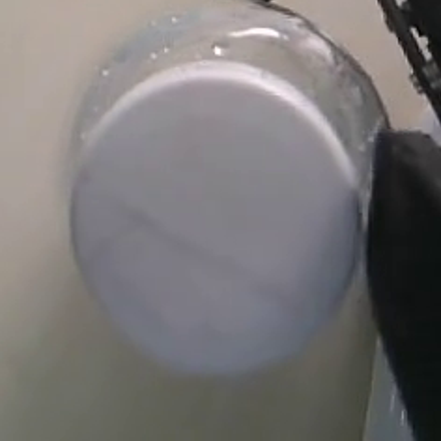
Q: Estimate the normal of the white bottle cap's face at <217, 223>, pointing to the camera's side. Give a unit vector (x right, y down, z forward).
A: (-0.09, 0.23, -0.97)
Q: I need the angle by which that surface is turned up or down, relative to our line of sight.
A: 13 deg down
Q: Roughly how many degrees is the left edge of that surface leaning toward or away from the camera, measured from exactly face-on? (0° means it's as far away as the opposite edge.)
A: 5 deg away
